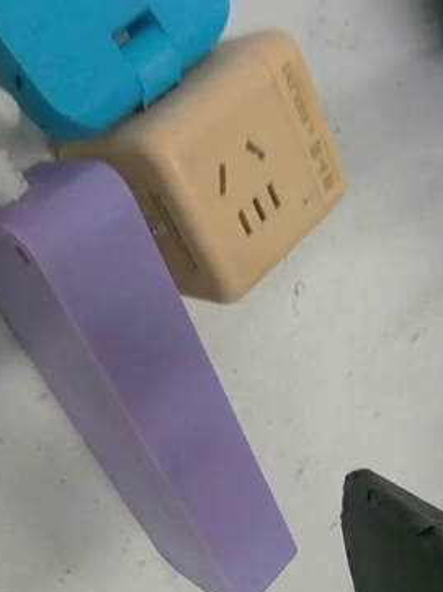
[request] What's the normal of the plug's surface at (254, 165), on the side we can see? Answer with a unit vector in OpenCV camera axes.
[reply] (0.62, 0.12, -0.78)
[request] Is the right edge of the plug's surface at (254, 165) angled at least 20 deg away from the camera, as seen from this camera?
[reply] Yes.
